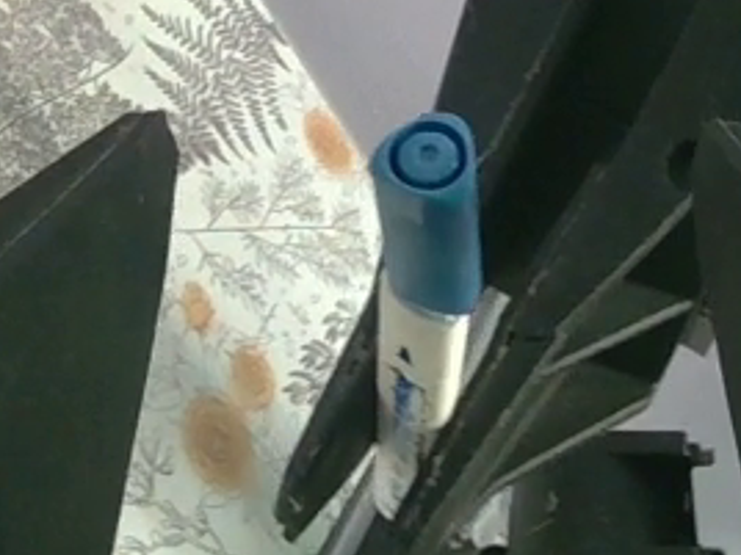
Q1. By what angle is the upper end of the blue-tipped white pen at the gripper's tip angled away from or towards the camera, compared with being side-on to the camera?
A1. 62° towards

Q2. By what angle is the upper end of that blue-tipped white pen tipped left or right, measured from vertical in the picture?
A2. 7° right

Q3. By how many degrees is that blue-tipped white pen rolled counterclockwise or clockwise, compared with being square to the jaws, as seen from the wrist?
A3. 4° clockwise

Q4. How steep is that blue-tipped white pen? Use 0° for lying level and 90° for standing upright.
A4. 39°

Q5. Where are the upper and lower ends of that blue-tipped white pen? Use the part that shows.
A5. 445,114 and 399,518

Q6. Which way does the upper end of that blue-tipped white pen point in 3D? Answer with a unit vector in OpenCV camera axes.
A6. x=0.02, y=-0.53, z=-0.85

